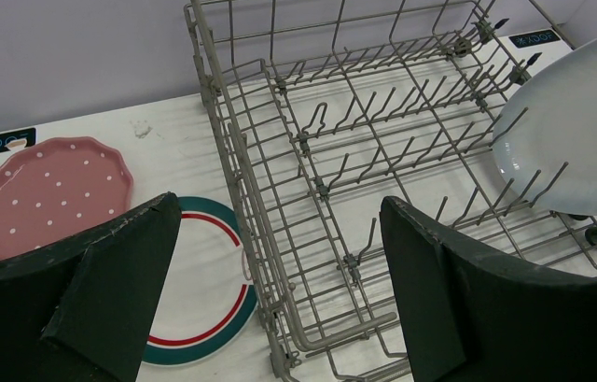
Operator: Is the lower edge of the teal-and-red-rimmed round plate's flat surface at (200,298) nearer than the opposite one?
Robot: Yep.
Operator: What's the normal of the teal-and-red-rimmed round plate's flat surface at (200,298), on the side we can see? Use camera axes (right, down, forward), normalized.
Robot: (0.09, -0.45, -0.89)
